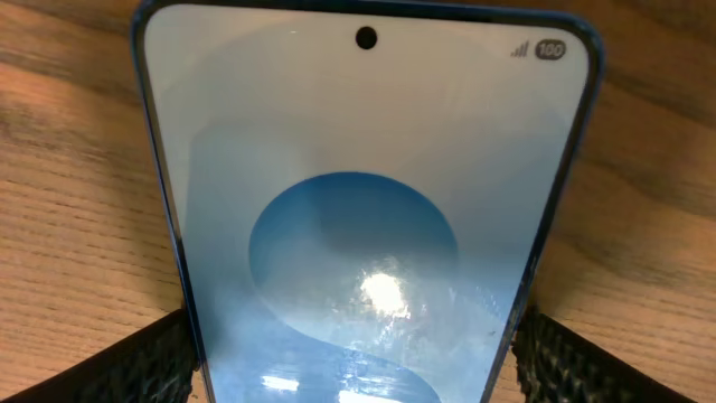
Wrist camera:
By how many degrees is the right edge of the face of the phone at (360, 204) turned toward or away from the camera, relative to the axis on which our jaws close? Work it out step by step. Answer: Normal (right, down, forward): [-0.04, 0.42, -0.91]
Line between the fingertips: [1.00, 0.01, -0.01]
Result: 2 degrees toward
